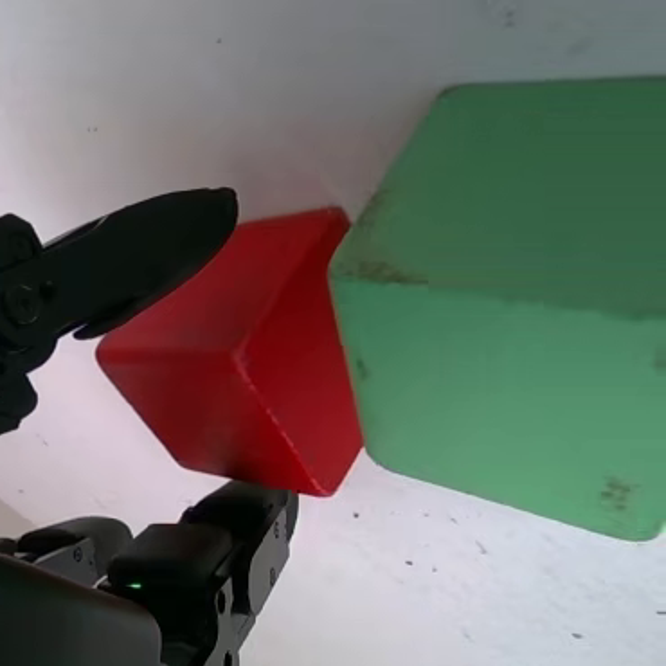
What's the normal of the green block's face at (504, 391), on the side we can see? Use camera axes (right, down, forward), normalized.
[-0.44, 0.68, -0.59]
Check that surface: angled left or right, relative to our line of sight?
left
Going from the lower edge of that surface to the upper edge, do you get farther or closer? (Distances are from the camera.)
closer
